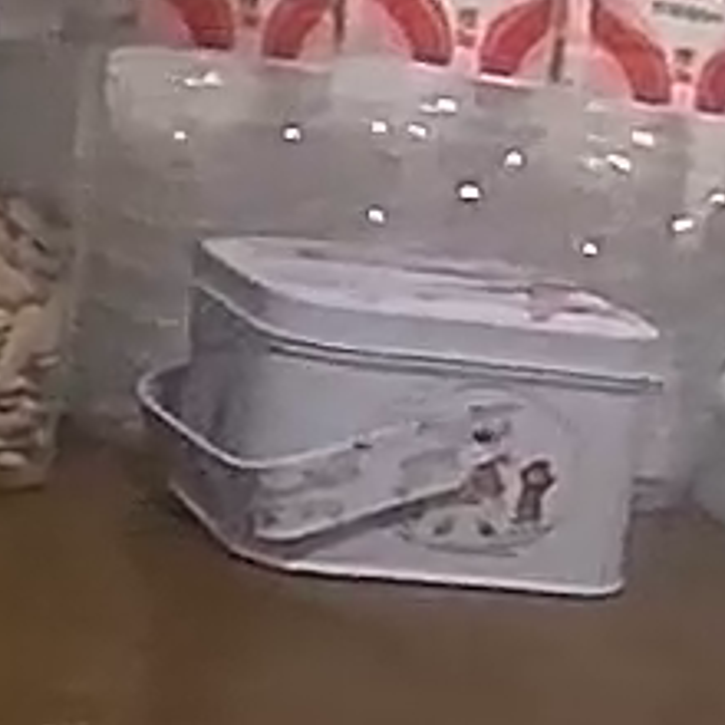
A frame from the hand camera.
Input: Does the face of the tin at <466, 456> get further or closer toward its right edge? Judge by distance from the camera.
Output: Further
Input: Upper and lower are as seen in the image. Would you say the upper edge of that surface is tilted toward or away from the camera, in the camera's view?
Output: Toward
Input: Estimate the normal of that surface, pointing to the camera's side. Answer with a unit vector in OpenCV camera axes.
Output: x=0.40, y=0.16, z=-0.90
